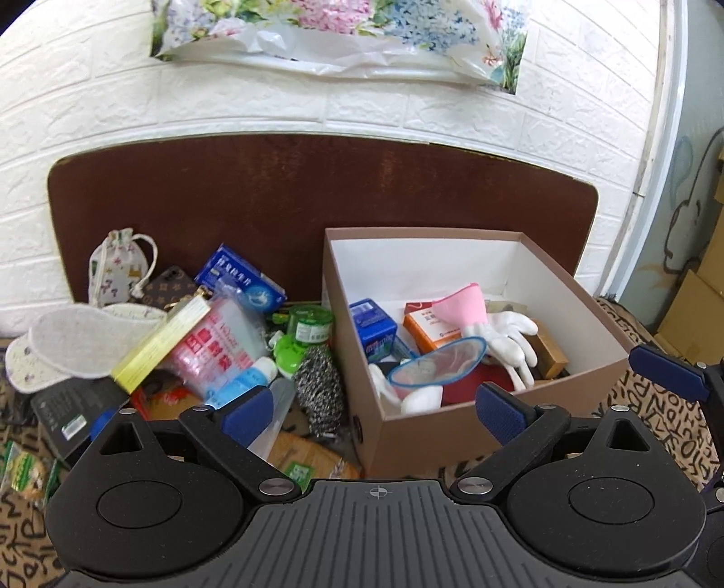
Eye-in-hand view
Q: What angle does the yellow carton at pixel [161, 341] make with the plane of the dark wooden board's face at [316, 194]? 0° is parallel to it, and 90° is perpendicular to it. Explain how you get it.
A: Ends: right [207, 298]; left [118, 386]
Axis, left to right (right, down, forward): [0.47, -0.59, 0.66]
Other normal: [0.24, 0.51, -0.83]
Result: 47 degrees
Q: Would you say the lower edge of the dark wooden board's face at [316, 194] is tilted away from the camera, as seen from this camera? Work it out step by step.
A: Normal (right, down, forward): [0.24, 0.51, -0.83]
Result: yes
